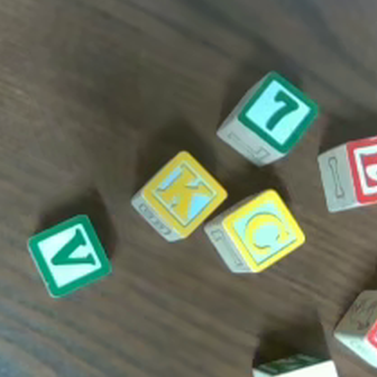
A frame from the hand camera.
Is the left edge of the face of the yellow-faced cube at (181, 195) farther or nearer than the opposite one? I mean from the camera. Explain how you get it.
Normal (right, down, forward): x=0.26, y=-0.14, z=-0.95
Result: nearer
